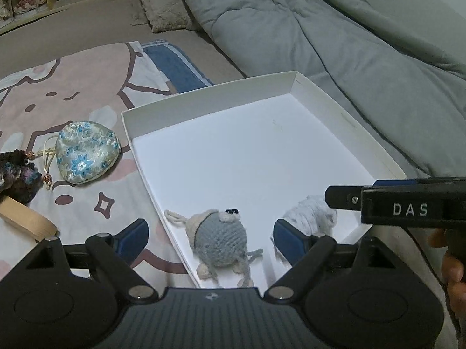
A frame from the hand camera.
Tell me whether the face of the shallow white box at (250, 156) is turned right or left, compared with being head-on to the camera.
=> Right
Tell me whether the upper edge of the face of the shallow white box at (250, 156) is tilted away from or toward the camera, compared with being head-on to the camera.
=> Away
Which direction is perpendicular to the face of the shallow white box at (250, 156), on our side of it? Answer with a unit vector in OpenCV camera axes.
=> [0.16, -0.58, -0.80]
